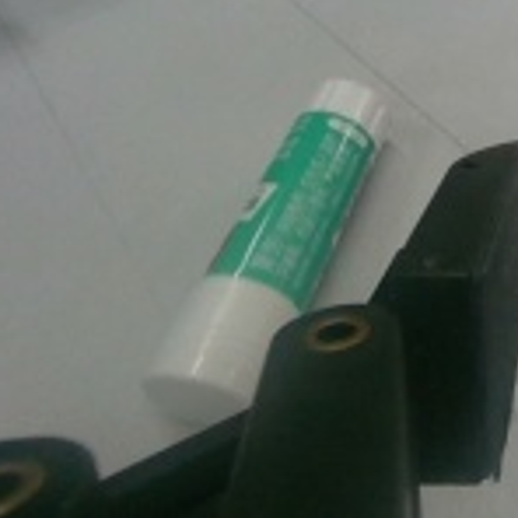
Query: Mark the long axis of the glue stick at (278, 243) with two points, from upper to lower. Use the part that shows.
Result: (365, 87) and (179, 419)
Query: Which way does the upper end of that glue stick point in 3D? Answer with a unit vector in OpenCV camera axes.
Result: (0.40, -0.78, 0.47)
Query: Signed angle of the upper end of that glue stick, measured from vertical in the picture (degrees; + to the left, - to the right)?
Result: -29
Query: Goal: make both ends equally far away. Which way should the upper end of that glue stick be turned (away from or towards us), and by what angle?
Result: turn it 31 degrees towards us
